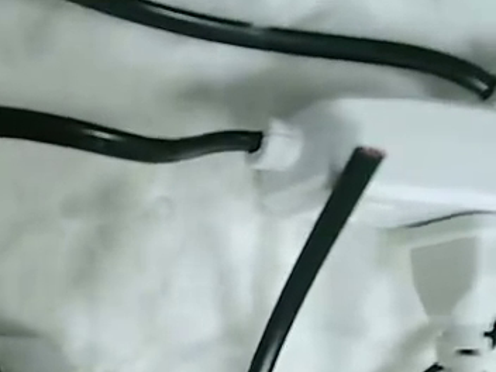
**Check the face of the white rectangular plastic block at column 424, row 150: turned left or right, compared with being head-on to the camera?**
Right.

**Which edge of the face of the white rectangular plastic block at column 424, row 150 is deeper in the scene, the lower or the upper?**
Upper.

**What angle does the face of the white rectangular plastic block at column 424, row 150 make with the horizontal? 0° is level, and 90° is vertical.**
15 deg.

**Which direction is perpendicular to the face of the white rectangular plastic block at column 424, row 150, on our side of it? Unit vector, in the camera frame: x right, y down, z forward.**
(0.36, -0.22, -0.91)

